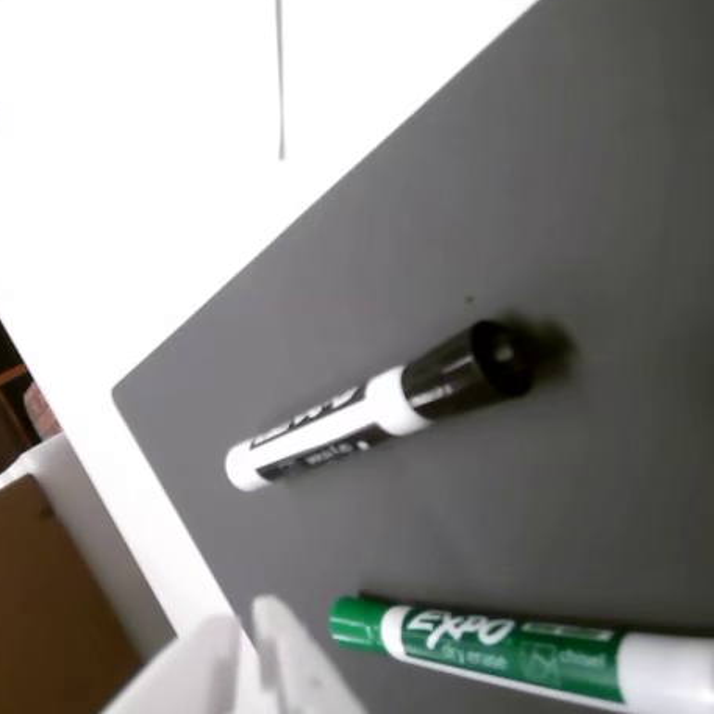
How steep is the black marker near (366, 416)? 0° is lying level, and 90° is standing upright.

0 degrees

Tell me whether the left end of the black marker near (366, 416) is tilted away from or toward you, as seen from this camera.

away from me

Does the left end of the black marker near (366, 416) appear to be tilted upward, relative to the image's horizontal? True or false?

false

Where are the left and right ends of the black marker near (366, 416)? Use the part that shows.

(227, 474) and (523, 350)

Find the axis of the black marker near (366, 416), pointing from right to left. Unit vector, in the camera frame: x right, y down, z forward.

x=-0.62, y=0.37, z=0.69

